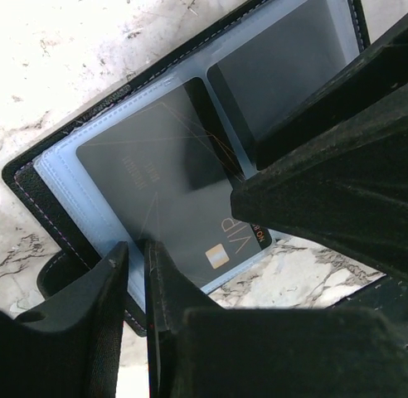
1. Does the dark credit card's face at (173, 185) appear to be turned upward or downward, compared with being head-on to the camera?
down
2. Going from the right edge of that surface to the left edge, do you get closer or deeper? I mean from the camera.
closer
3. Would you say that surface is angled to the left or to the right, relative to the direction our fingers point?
right
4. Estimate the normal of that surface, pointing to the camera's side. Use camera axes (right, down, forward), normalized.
x=0.33, y=0.35, z=-0.87
